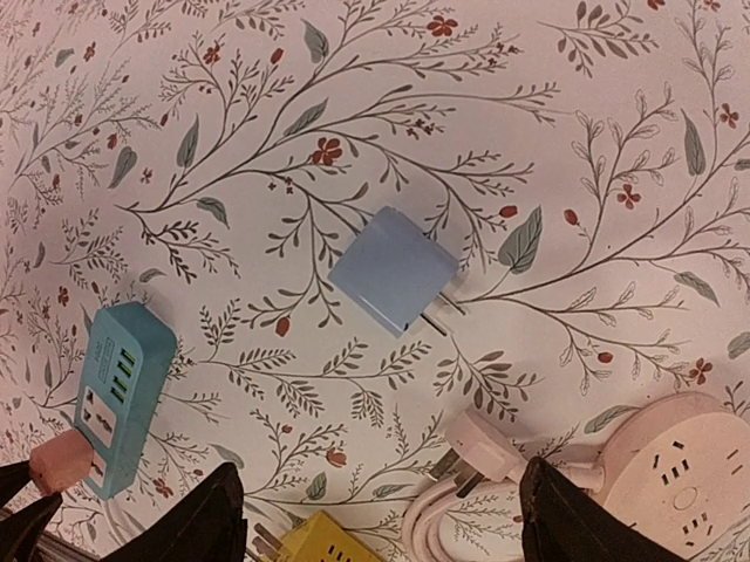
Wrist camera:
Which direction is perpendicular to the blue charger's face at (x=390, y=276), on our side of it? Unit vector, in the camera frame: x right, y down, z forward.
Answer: x=-0.20, y=0.07, z=-0.98
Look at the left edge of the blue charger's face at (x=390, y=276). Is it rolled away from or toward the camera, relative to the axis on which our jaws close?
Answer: Away.
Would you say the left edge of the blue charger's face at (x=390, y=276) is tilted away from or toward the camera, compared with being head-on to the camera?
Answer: Away.
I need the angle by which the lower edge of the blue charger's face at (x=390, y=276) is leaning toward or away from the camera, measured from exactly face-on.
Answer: Away by 3°.
